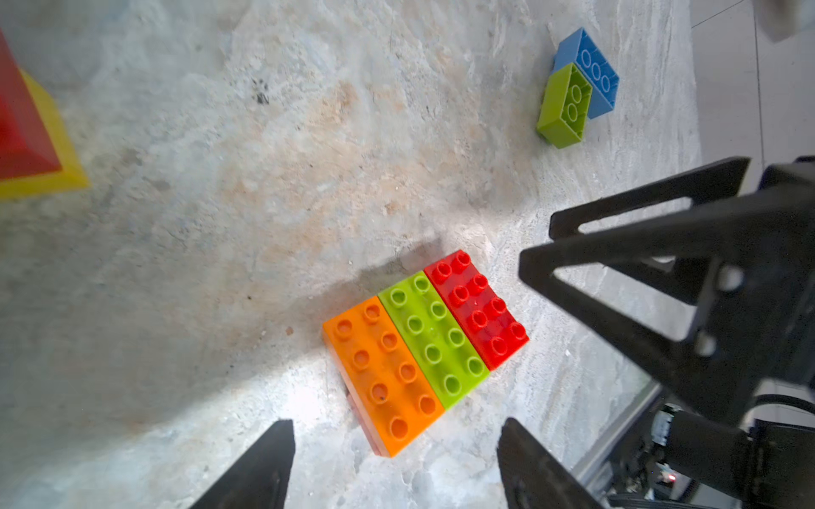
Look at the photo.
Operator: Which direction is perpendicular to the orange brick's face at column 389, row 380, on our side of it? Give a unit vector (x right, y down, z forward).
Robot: (0.25, -0.37, -0.90)
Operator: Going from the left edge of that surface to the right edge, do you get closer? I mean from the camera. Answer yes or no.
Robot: No.
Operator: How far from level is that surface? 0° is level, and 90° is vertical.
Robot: 25°.
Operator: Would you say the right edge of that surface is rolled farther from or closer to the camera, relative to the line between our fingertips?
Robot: Farther.
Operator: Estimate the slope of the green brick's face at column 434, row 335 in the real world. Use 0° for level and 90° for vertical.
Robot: 25°.
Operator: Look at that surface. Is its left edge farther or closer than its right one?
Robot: Closer.
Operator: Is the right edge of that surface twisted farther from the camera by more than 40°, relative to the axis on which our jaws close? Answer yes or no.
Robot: No.
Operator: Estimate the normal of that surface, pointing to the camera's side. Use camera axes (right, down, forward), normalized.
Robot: (0.31, -0.42, -0.85)
